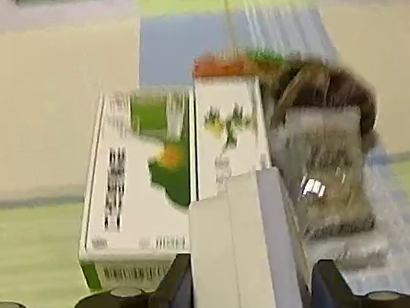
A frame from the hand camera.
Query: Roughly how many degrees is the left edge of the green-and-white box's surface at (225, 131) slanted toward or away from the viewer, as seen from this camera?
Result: Toward by 3 deg
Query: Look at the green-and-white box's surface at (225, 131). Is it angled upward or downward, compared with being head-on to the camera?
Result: Up
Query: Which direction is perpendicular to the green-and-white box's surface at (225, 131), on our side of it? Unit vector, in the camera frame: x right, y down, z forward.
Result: (0.00, -0.67, -0.74)
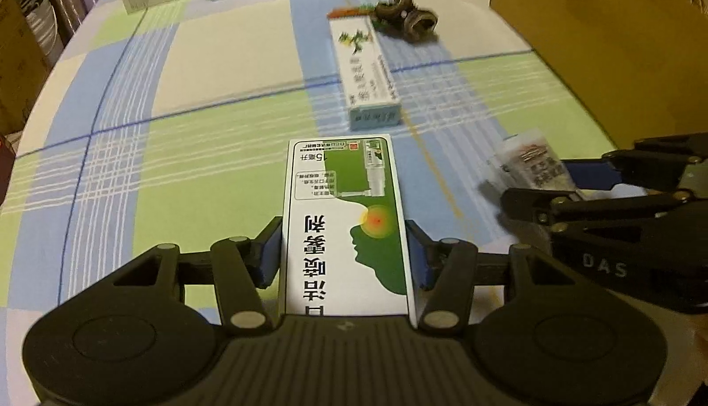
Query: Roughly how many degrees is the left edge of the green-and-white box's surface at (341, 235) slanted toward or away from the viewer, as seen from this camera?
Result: Away by 3 deg
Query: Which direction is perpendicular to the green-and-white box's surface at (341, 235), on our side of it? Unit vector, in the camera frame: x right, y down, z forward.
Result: (-0.01, -0.49, -0.87)
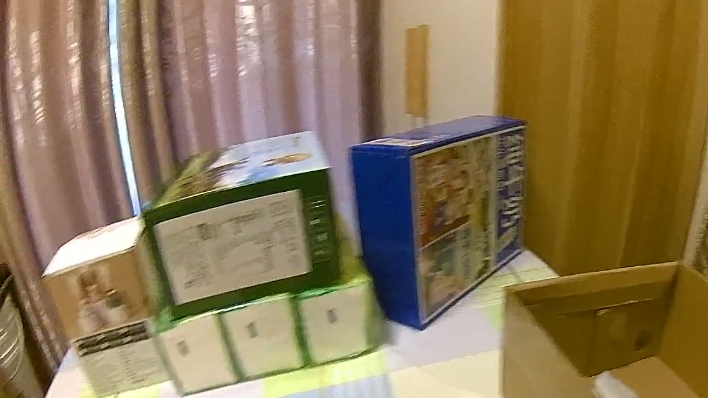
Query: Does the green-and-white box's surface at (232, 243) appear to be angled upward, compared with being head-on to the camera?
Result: Nope
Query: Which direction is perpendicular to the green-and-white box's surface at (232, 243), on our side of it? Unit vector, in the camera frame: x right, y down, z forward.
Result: (0.14, 0.26, -0.95)
